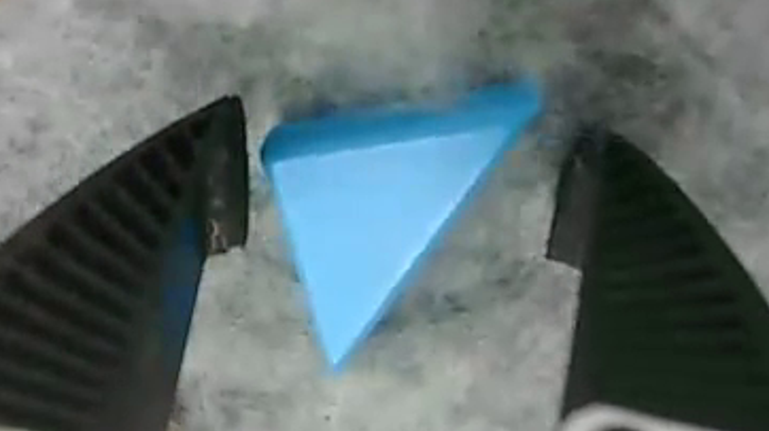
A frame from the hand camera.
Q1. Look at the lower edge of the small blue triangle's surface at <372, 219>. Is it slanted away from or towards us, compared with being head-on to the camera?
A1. Away from us

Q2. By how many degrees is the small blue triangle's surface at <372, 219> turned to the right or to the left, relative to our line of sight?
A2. 6 deg to the left

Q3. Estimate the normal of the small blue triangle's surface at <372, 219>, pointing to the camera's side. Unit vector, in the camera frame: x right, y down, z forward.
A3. [-0.08, 0.51, -0.85]

